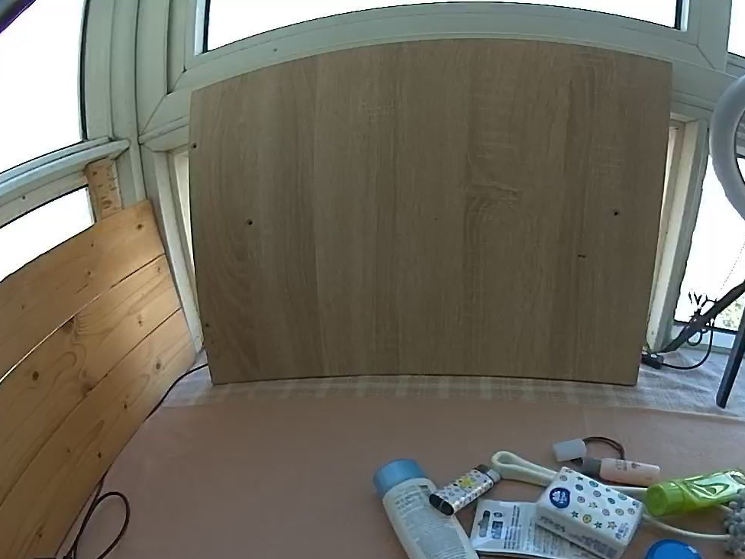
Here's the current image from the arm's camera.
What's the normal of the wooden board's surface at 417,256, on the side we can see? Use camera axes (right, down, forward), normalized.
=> x=-0.25, y=0.14, z=-0.96
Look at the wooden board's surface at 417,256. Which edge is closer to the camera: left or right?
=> The right edge.
